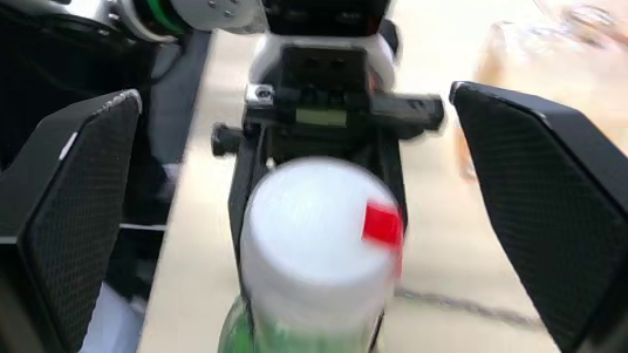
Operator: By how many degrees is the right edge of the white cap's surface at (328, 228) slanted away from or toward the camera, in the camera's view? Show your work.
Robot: Normal (right, down, forward): [0.07, -0.60, -0.80]
Result: away from the camera by 7°
